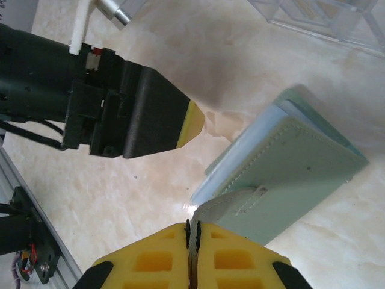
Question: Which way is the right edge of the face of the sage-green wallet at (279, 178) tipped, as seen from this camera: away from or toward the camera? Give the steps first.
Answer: Normal (right, down, forward): x=0.29, y=0.58, z=-0.76
Result: Away.

